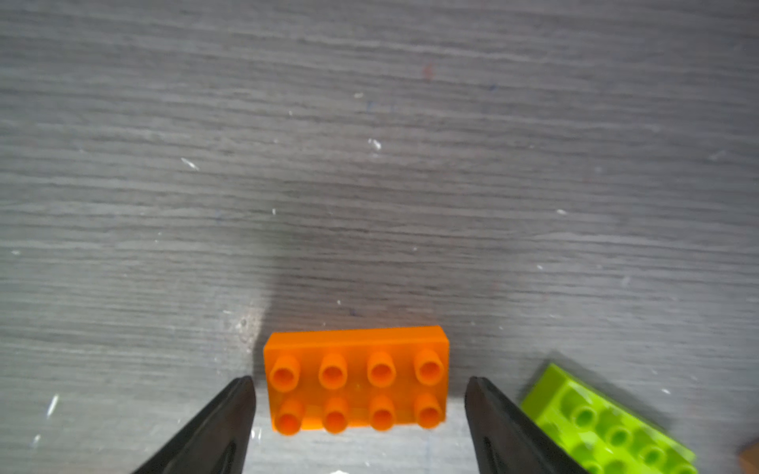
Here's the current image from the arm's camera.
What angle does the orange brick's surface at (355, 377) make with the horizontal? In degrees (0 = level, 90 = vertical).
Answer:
9°
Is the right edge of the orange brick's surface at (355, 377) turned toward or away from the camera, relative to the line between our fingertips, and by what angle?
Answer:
2° away
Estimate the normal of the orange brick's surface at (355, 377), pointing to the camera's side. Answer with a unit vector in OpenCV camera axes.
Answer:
(0.06, 0.03, -1.00)
